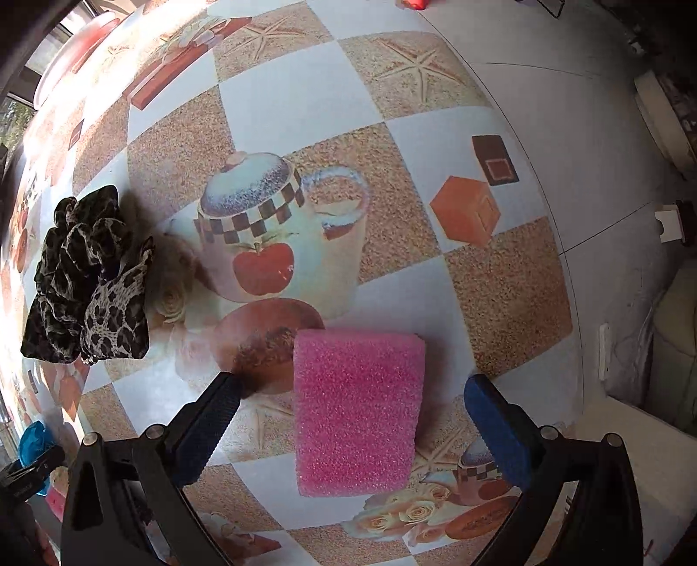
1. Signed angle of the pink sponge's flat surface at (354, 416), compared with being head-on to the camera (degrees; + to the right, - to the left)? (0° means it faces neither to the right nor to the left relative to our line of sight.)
4
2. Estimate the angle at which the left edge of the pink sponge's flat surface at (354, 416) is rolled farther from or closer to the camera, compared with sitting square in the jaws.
Closer by 3 degrees
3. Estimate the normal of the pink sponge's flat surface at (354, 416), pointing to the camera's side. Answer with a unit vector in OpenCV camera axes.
[0.04, -0.01, -1.00]
